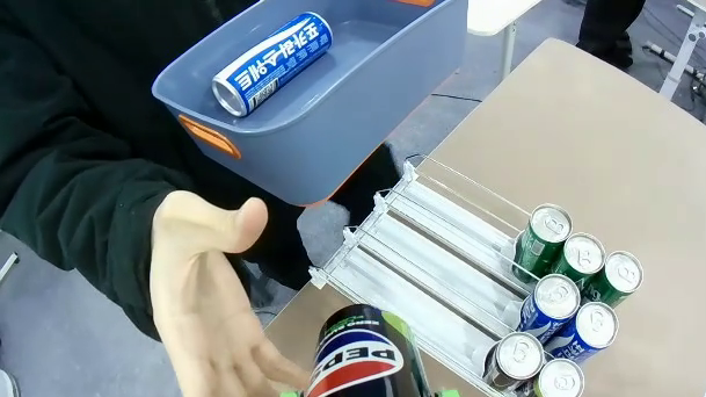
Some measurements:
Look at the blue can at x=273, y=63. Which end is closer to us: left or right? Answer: the left end
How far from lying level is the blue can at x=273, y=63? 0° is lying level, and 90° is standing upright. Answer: 4 degrees
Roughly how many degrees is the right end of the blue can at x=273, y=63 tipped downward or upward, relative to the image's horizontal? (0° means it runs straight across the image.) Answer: 36 degrees upward
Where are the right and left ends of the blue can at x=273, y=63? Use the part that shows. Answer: x=328, y=25 and x=220, y=103
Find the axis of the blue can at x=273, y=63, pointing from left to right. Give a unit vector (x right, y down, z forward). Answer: x=0.64, y=-0.66, z=0.40
